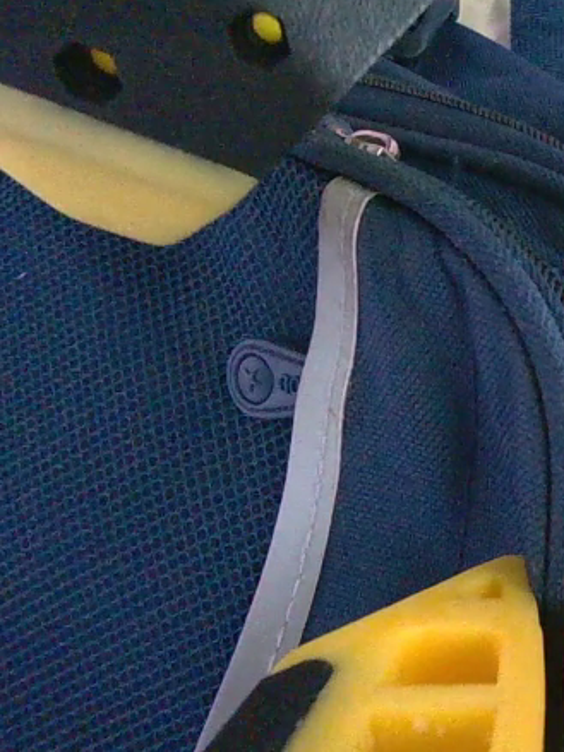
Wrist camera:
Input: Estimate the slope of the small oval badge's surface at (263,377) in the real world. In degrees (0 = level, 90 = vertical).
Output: 12 degrees.
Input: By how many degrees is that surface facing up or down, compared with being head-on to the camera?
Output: Up by 10 degrees.
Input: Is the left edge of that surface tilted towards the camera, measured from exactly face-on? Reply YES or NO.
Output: NO
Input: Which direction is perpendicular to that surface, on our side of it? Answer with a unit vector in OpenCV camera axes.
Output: [-0.59, -0.14, -0.80]
